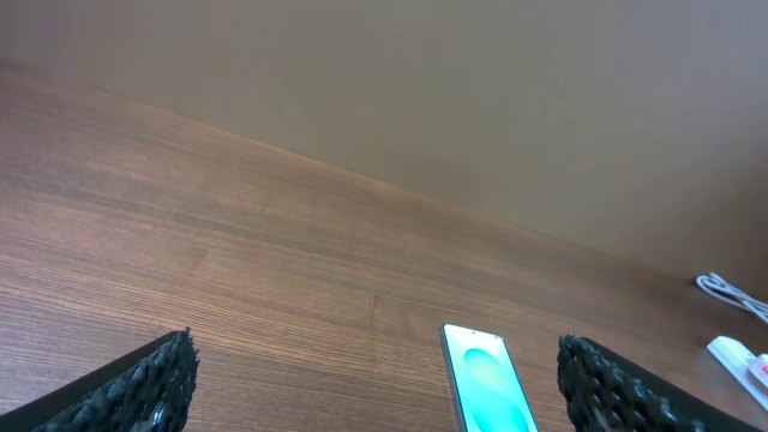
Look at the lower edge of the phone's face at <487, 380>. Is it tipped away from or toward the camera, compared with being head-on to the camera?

toward

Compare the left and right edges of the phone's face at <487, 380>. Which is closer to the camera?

left

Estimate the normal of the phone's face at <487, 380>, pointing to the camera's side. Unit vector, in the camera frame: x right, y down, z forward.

[0.30, -0.82, -0.48]

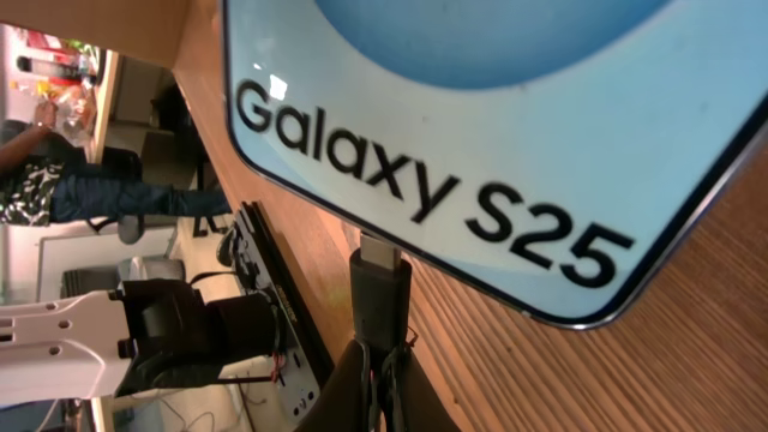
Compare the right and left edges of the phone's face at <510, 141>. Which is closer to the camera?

right

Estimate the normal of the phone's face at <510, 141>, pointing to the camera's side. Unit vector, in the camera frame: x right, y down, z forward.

[-0.49, 0.40, -0.77]

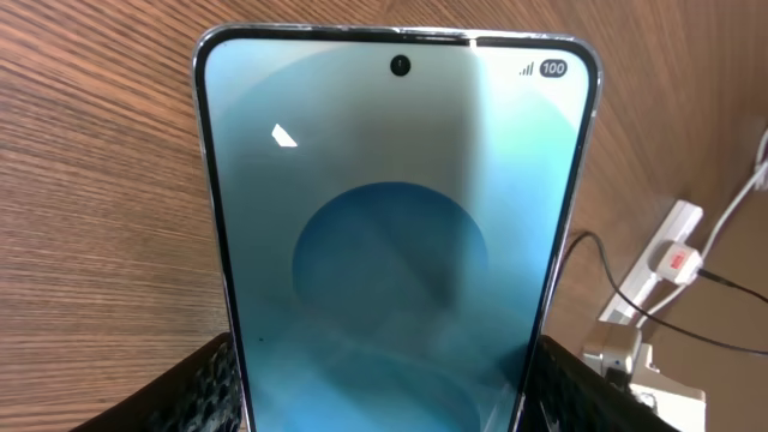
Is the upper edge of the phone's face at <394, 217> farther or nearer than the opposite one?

nearer

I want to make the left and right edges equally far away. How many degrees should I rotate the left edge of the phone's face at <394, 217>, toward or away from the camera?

turn it 2 degrees away from the camera

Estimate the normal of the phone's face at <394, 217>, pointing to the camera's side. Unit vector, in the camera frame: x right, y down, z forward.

[0.01, 0.36, -0.93]

